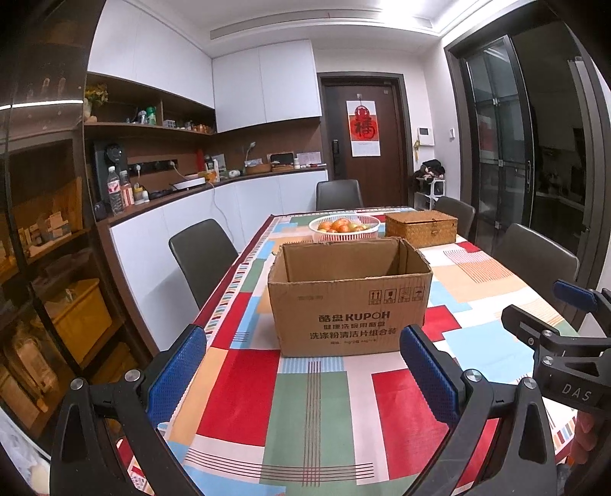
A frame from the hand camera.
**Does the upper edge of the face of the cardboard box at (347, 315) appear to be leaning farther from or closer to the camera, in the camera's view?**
Closer.

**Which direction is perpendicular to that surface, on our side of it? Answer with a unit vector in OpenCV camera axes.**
x=-0.07, y=0.38, z=-0.92

